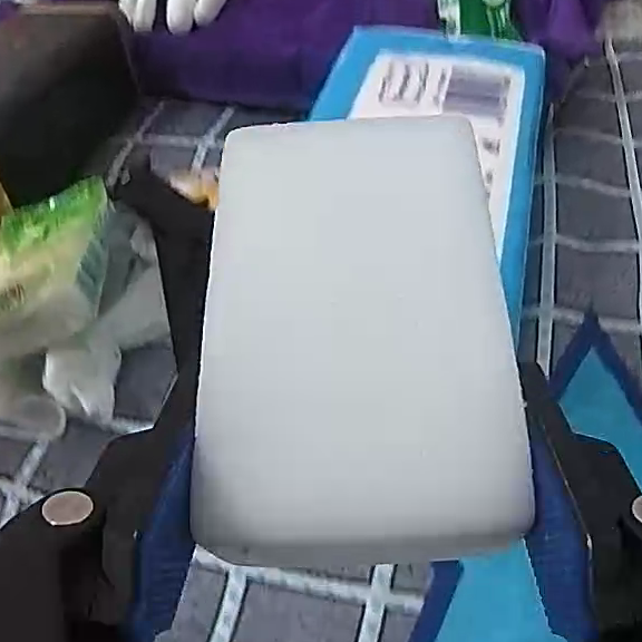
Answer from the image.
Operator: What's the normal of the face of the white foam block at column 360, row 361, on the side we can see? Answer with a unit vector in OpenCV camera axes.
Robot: (-0.15, -0.47, -0.87)
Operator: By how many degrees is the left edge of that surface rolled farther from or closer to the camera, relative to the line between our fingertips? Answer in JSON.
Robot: {"direction": "farther", "degrees": 6}
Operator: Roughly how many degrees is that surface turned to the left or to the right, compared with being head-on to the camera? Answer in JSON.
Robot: {"direction": "left", "degrees": 6}
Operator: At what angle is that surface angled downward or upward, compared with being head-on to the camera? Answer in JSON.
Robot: {"direction": "up", "degrees": 25}
